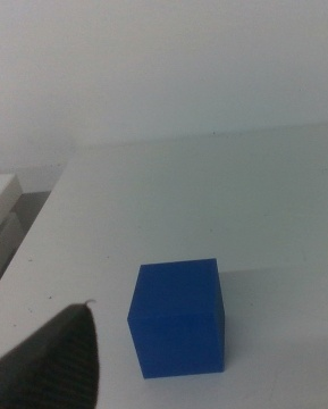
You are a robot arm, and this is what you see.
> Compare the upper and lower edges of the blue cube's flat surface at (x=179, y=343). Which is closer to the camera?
the upper edge
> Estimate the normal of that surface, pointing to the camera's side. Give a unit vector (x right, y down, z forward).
(-0.06, 0.53, -0.84)
